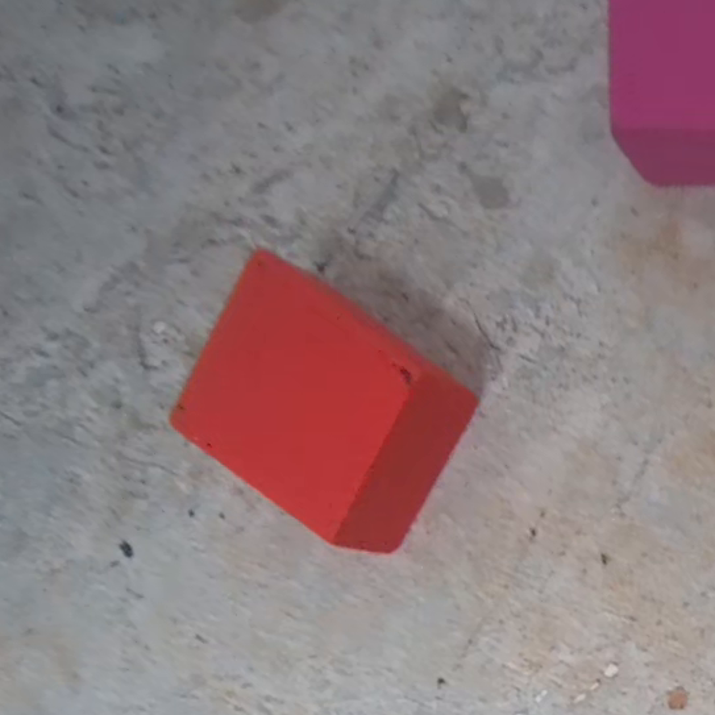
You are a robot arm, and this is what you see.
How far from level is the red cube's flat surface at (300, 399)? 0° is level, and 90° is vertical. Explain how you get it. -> Normal (right, down, forward): [-0.58, -0.23, -0.78]
Up: [-0.58, -0.23, -0.78]
Result: 1°
